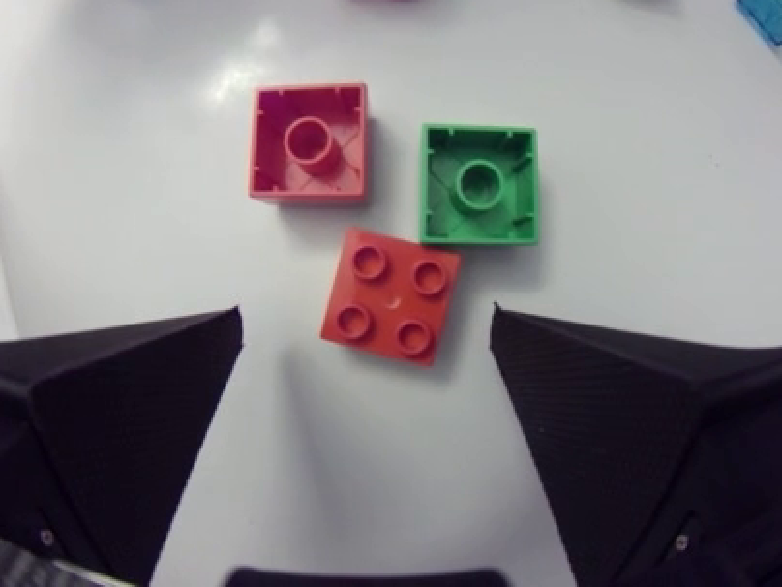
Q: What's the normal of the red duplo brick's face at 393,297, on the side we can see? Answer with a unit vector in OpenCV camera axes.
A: (0.03, 0.11, -0.99)
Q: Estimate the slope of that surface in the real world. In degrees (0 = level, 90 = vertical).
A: 3°
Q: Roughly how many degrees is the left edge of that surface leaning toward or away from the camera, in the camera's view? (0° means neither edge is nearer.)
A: Toward by 2°
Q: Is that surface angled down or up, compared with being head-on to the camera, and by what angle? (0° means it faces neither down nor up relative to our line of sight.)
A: Down by 7°
